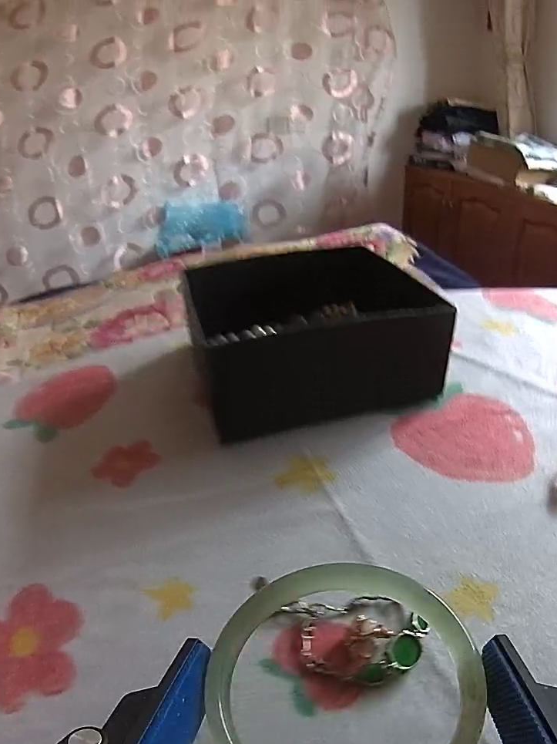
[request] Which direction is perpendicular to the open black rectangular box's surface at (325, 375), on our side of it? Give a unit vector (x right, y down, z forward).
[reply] (0.27, 0.48, -0.83)
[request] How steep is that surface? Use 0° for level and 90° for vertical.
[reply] 89°.
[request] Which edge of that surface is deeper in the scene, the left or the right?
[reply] The right edge.
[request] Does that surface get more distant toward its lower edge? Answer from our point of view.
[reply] Yep.
